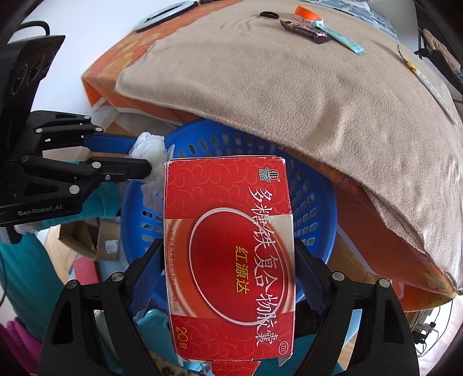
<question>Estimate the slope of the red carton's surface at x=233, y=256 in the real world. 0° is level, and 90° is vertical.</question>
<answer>10°</answer>
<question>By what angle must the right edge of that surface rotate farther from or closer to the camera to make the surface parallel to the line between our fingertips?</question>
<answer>turn it 1° farther from the camera</answer>
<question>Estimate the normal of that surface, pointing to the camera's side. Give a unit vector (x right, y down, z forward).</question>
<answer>x=0.00, y=-0.31, z=-0.95</answer>
